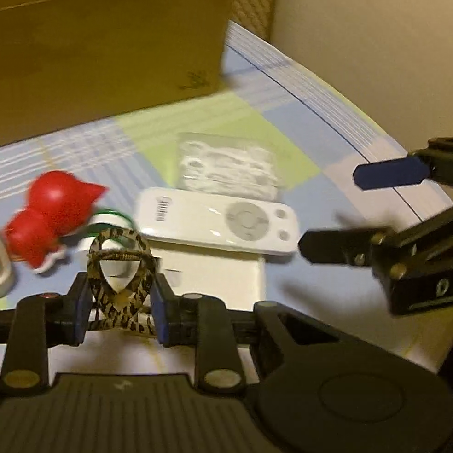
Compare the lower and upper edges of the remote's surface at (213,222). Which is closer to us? Lower.
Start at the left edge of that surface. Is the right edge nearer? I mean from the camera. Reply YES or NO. NO
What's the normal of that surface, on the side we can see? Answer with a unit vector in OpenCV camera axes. (0.25, -0.51, -0.82)
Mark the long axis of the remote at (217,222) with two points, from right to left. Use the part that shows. (299,233) and (135,210)
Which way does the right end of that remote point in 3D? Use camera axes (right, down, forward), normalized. (0.97, 0.14, 0.20)
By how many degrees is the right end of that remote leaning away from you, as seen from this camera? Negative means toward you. 11
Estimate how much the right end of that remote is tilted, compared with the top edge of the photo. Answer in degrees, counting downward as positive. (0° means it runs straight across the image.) 8
